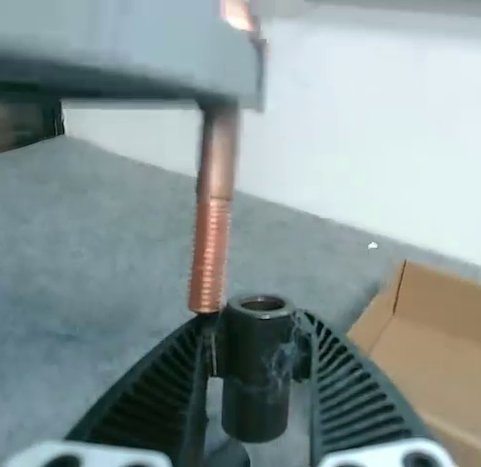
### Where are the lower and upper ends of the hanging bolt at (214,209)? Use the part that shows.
(206,313) and (222,103)

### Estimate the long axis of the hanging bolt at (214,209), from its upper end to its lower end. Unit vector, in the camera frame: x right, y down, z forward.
[-0.08, 1.00, 0.04]

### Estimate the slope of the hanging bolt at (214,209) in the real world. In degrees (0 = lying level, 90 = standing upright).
65 degrees

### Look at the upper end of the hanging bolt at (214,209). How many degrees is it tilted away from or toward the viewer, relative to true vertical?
25 degrees away

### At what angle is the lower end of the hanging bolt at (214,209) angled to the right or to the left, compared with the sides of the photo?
5 degrees left

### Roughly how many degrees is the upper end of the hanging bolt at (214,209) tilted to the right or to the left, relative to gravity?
5 degrees right

